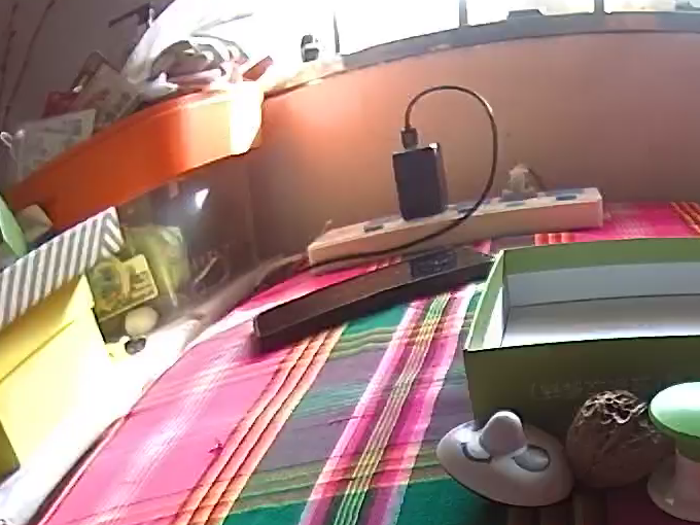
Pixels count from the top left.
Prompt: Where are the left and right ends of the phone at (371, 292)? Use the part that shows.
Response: (254, 338) and (491, 256)

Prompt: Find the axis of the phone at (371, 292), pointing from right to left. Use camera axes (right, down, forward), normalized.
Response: [-0.94, 0.27, -0.18]

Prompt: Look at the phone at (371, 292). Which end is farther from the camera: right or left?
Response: Right

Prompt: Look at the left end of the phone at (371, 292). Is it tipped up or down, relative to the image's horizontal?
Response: Down

